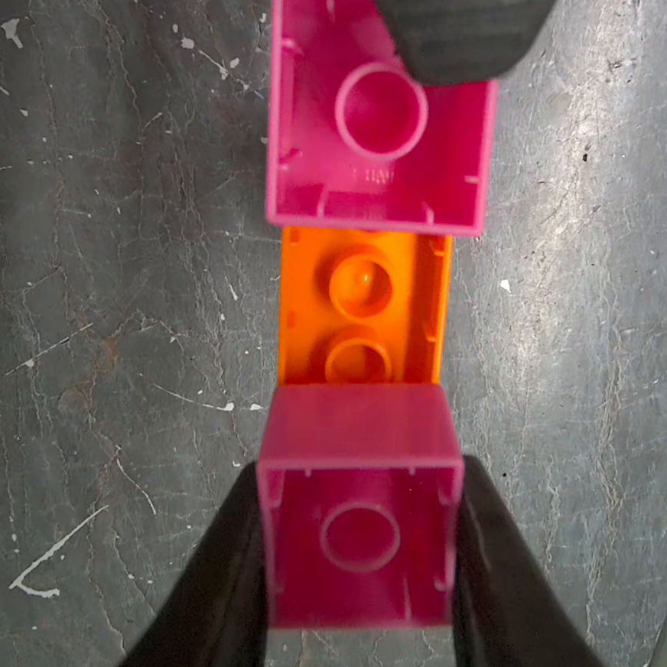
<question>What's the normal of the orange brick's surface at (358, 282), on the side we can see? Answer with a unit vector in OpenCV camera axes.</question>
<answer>(-0.08, 0.39, -0.92)</answer>
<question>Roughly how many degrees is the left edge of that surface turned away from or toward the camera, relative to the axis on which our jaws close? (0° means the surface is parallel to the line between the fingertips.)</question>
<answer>Away by 2°</answer>
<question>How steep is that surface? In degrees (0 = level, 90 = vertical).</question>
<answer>2°</answer>
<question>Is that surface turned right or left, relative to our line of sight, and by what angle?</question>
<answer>Left by 2°</answer>
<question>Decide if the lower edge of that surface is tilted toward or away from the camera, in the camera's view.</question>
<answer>Away</answer>
